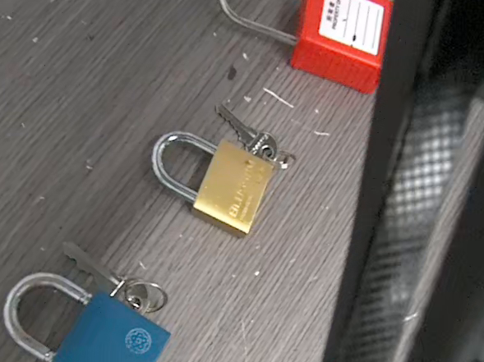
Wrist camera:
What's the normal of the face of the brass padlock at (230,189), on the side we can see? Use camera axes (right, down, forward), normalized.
[0.18, -0.42, -0.89]
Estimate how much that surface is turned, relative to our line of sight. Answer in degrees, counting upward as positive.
25
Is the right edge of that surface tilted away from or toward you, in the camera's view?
Away.
